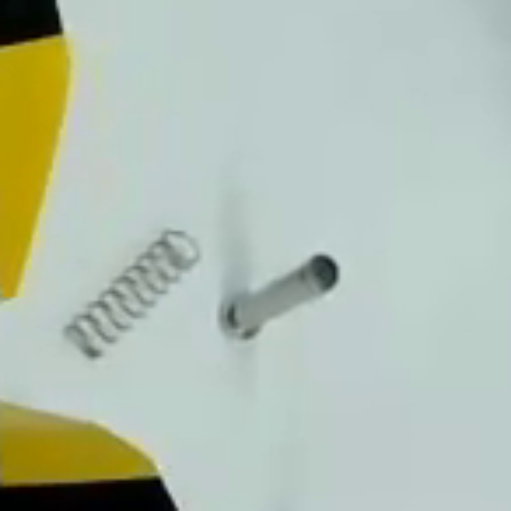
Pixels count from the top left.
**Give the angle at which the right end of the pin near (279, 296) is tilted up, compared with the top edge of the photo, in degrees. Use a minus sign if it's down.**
28

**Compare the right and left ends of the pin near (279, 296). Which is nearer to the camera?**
Right.

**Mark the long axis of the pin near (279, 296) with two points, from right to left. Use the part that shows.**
(336, 265) and (221, 325)

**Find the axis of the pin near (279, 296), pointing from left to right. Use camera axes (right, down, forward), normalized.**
(0.44, -0.28, -0.85)

